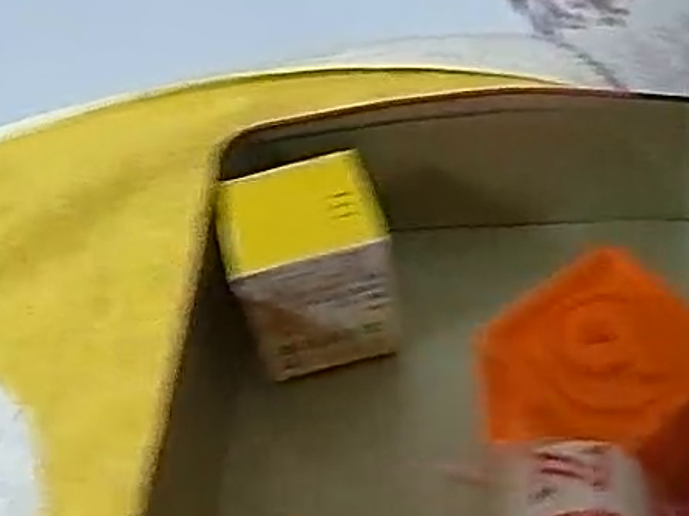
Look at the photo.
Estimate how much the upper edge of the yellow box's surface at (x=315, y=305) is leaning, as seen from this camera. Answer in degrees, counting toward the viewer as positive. 44
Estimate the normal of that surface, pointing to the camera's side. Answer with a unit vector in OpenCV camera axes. [0.20, 0.64, -0.74]
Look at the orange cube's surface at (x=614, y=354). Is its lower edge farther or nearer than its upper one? nearer
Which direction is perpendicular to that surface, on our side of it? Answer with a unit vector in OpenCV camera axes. [-0.19, -0.66, -0.73]
